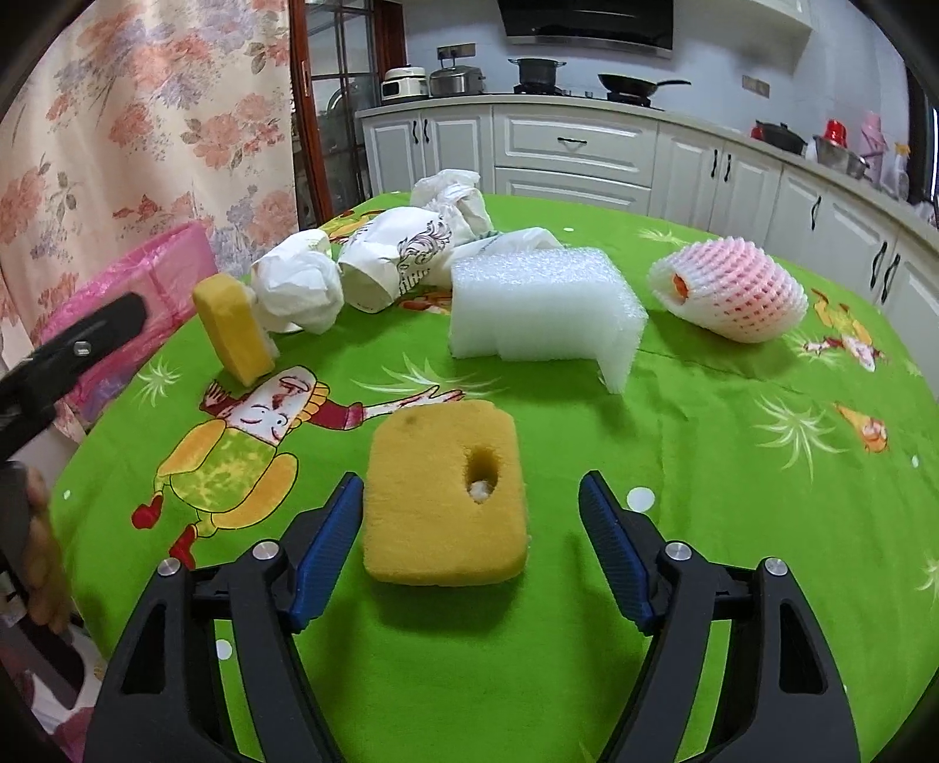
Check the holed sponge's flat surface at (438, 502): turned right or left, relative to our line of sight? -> Left
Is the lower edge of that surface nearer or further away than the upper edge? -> Nearer
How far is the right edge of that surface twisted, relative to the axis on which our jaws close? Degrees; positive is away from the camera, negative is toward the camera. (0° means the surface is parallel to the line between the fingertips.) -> -6
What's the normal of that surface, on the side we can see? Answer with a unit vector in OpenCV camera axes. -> (-0.11, -0.71, -0.70)
